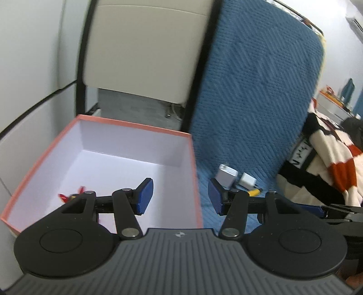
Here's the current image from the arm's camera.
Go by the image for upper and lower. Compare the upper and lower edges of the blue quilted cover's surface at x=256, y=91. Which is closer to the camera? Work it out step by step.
Normal (right, down, forward): x=0.04, y=0.50, z=-0.86
Result: Upper
